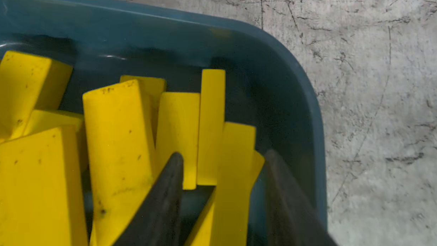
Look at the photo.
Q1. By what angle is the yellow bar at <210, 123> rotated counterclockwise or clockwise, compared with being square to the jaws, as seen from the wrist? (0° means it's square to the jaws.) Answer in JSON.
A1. {"direction": "CW", "degrees": 5}

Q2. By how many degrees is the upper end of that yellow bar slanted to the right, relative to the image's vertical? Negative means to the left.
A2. 5

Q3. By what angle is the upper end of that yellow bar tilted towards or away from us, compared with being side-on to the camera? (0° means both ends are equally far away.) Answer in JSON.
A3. {"direction": "towards", "degrees": 4}

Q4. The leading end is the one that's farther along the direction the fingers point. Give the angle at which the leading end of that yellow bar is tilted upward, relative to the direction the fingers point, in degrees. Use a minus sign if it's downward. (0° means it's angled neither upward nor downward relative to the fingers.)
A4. 48

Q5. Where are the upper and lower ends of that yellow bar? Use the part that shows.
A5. <214, 69> and <205, 185>

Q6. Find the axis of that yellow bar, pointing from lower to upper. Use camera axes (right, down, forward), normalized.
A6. (0.08, -0.99, -0.07)

